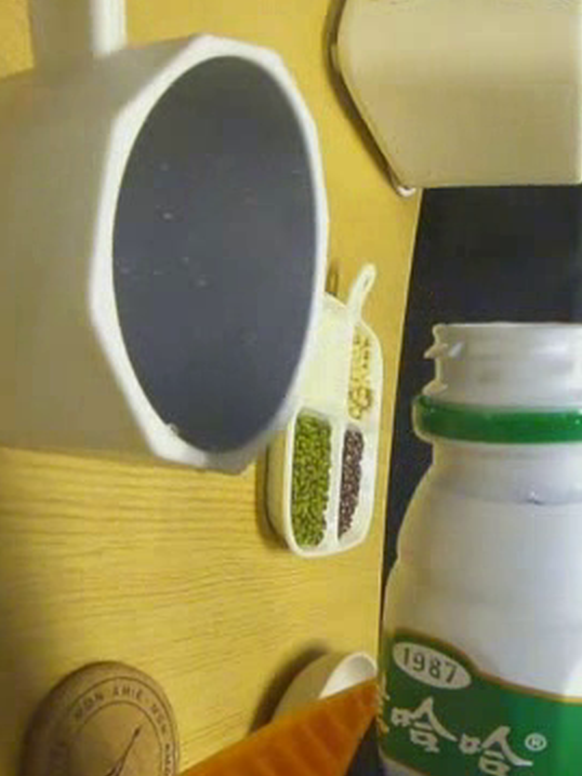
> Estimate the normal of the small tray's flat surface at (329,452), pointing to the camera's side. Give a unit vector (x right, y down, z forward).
[0.89, -0.01, -0.45]
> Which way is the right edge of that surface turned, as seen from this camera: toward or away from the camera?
Away from the camera.
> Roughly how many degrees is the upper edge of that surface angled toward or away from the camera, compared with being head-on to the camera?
Toward the camera by 3 deg.
